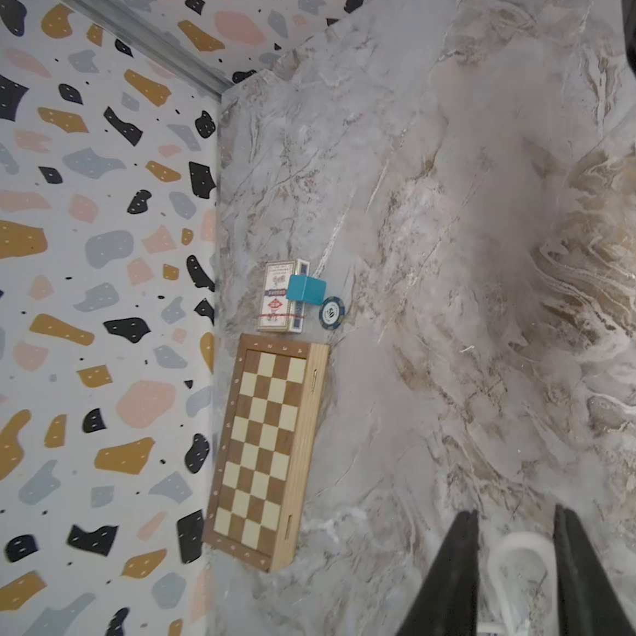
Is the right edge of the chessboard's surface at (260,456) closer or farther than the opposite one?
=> closer
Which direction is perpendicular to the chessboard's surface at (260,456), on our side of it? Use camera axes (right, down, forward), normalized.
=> x=-0.73, y=-0.16, z=-0.67
